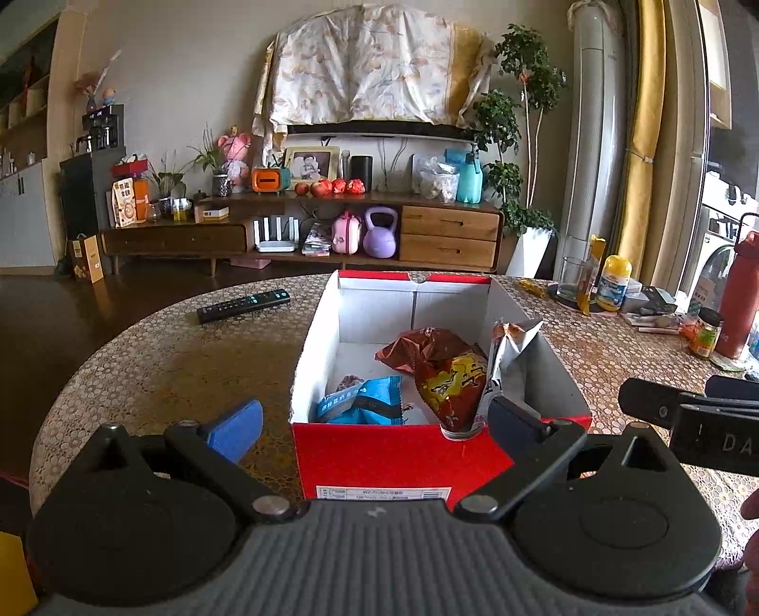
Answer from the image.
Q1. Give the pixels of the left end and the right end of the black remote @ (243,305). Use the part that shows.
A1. (197,317) and (290,293)

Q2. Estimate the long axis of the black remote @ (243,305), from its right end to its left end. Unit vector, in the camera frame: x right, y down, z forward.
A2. (-0.80, 0.23, -0.56)

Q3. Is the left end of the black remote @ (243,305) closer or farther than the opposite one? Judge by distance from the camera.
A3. Closer.

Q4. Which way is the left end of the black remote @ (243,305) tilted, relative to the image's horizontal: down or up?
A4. Down.

